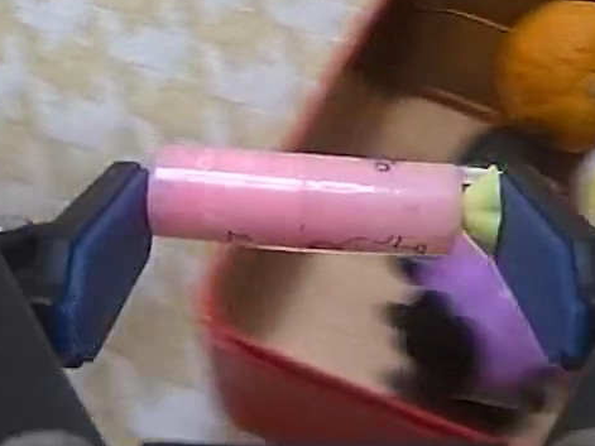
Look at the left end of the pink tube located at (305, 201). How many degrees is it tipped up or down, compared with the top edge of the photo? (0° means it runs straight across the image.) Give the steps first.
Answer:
Ends: left (149, 187); right (461, 210)
Result: 4° up
